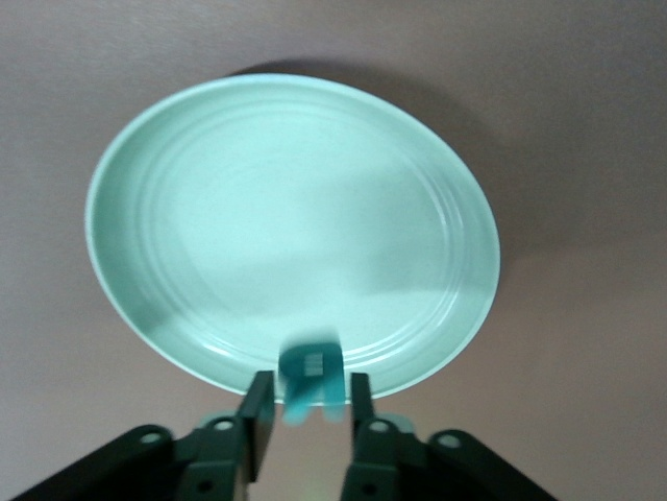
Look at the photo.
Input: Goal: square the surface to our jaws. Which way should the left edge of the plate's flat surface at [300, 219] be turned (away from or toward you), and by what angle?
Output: turn it 5° toward me
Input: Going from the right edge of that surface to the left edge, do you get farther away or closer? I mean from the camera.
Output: farther away
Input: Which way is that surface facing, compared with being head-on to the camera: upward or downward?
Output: downward
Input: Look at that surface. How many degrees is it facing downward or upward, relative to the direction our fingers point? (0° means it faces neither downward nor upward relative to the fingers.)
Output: 31° downward
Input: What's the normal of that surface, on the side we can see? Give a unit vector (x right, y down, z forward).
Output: (-0.08, 0.58, -0.81)
